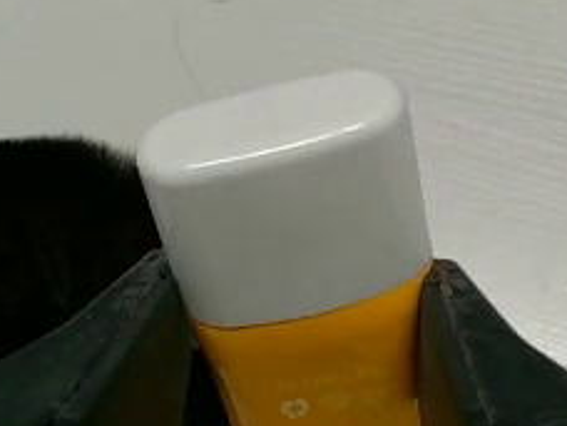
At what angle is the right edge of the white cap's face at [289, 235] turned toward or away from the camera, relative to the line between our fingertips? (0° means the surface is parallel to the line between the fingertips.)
6 degrees away from the camera
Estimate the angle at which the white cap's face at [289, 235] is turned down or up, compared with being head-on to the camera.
30 degrees down
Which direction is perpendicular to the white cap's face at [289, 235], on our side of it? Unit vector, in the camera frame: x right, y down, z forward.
[0.05, 0.48, -0.87]
